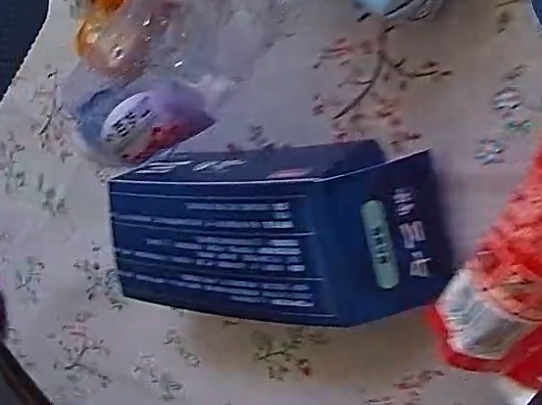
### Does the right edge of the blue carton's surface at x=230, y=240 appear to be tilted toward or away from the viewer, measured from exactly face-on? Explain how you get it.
Normal (right, down, forward): (-0.59, 0.24, -0.77)
Result: Toward the viewer

